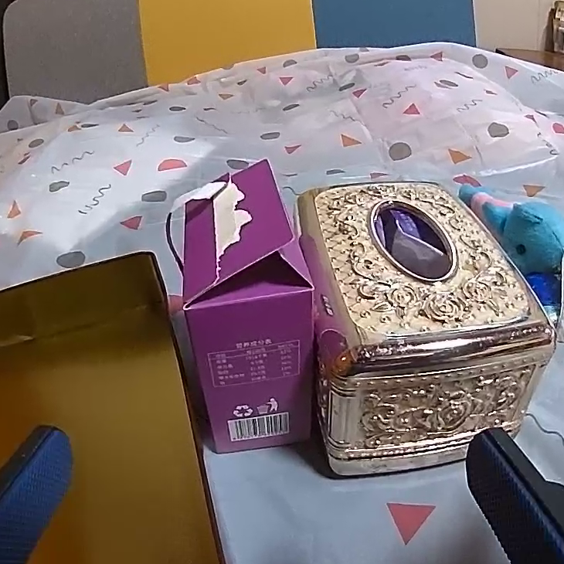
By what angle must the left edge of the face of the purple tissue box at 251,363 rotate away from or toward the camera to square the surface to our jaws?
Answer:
turn it away from the camera by 9 degrees
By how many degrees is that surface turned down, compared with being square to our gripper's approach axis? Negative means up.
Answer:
21
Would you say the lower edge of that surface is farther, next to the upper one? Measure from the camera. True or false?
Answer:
true
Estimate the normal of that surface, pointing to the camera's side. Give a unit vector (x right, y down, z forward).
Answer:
[0.19, 0.57, -0.80]
